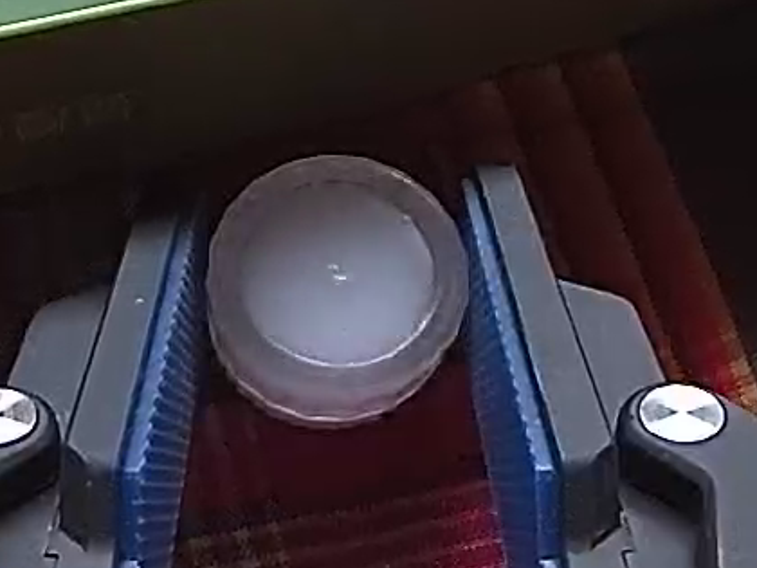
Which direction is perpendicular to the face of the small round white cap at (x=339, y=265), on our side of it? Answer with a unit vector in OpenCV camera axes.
(0.09, -0.27, -0.96)
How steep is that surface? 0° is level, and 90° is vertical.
6 degrees
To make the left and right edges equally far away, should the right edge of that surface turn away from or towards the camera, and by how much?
Turn it towards the camera by 3 degrees
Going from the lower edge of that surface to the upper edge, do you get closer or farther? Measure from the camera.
Farther
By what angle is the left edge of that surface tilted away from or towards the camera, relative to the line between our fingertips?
Towards by 1 degree
